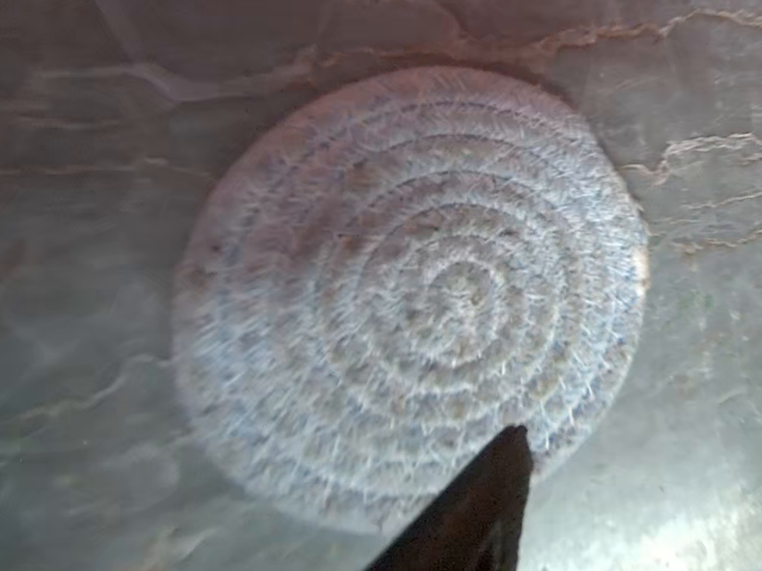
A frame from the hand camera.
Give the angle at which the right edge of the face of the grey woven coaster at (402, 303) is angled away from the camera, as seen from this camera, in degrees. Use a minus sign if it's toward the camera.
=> -4
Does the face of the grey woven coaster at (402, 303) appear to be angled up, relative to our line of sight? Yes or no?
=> No
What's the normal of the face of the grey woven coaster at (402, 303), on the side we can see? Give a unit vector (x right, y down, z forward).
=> x=-0.09, y=0.19, z=-0.98
